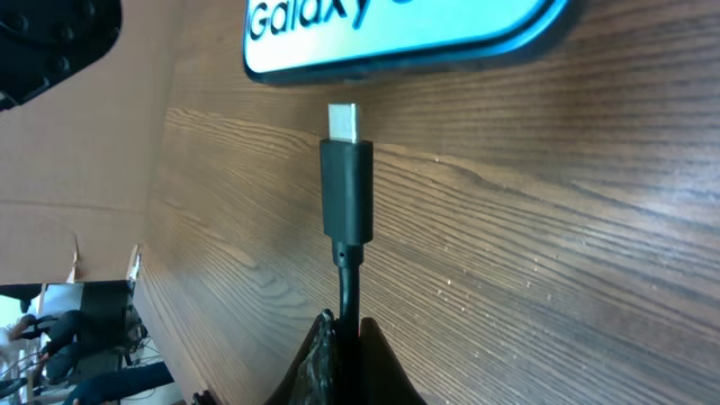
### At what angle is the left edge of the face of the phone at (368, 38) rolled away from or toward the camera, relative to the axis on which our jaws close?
away by 43 degrees

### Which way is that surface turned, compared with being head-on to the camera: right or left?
left

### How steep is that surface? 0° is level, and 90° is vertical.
8 degrees

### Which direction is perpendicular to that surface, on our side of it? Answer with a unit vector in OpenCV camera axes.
x=-0.68, y=0.04, z=-0.74

